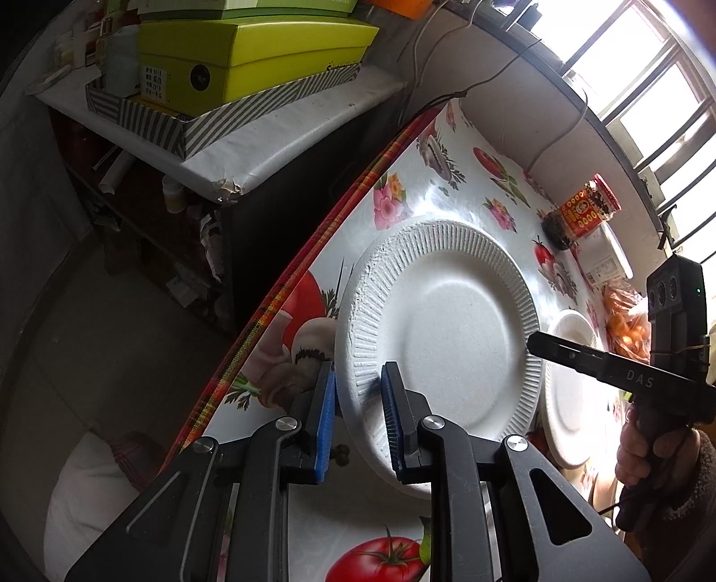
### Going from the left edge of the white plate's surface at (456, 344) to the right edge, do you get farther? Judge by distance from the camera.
Yes

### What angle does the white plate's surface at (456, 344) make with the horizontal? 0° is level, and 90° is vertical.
11°

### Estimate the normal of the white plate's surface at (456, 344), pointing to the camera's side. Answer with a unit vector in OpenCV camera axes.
(0.39, -0.24, -0.89)

